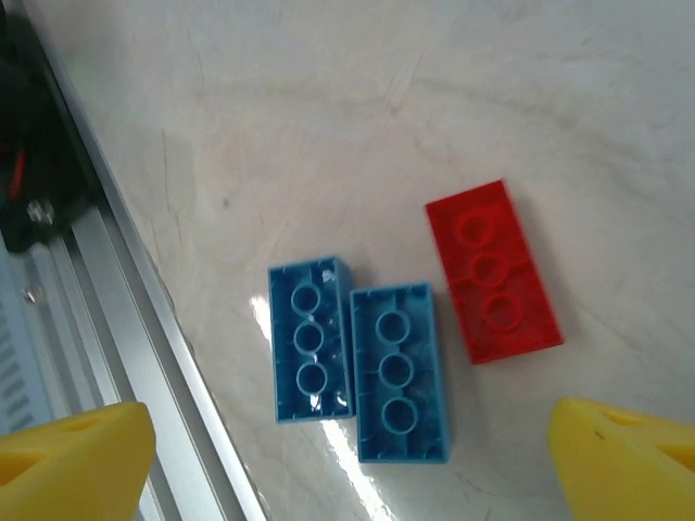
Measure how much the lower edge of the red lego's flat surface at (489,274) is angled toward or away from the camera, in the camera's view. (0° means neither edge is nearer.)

Toward by 12 degrees.

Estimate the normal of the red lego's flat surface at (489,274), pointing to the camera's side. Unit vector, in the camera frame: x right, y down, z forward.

x=-0.31, y=-0.24, z=-0.92

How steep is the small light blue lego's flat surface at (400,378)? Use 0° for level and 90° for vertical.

3 degrees.

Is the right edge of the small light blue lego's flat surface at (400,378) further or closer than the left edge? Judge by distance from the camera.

Closer.

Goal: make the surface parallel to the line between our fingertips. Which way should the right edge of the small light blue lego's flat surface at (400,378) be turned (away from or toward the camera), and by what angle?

Turn it away from the camera by 15 degrees.

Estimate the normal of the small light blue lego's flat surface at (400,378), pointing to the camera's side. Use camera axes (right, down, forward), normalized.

x=-0.26, y=-0.26, z=-0.93

